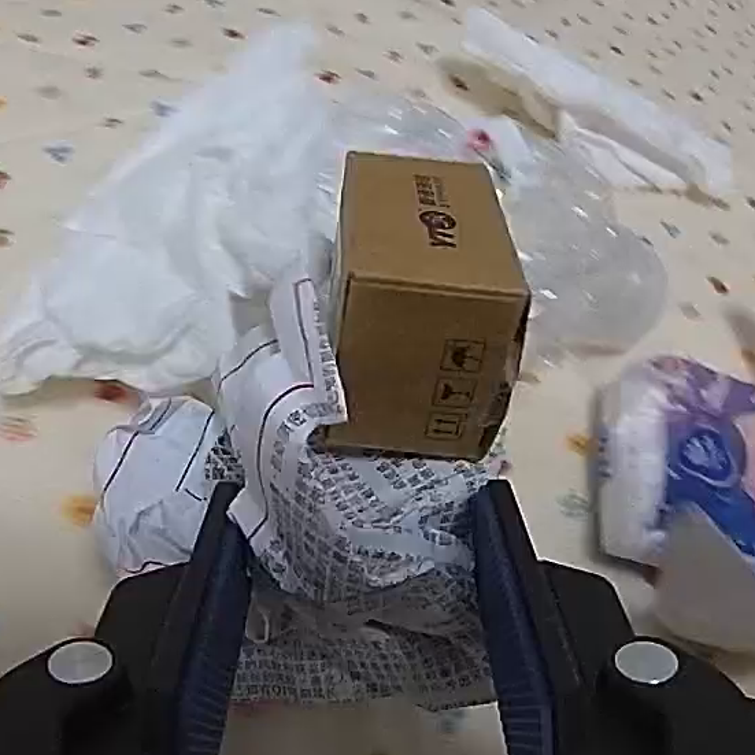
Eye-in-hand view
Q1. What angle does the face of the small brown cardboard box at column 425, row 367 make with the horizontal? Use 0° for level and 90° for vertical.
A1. 78°.

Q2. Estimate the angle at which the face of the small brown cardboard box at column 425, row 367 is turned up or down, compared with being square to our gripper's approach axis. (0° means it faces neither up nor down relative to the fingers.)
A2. 15° down.

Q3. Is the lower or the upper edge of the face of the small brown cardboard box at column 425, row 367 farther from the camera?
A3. The lower edge.

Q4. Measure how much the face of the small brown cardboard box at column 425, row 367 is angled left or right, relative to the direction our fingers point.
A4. 1° left.

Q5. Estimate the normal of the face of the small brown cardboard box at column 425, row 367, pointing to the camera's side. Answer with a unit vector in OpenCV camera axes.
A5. [0.02, 0.59, -0.81]

